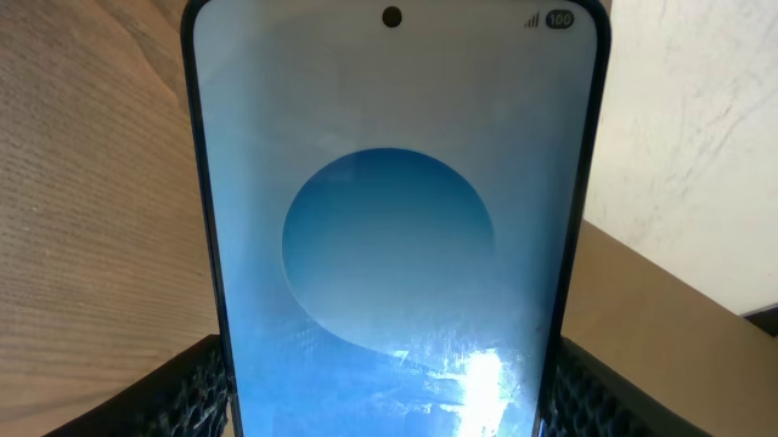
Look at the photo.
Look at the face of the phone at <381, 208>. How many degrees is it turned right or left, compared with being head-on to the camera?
Left by 3 degrees.

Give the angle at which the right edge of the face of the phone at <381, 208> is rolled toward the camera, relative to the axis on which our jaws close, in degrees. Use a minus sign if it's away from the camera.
2

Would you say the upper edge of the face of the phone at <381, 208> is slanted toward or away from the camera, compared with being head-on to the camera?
Toward the camera.

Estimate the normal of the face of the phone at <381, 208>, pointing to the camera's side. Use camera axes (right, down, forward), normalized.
[-0.04, 0.32, -0.95]

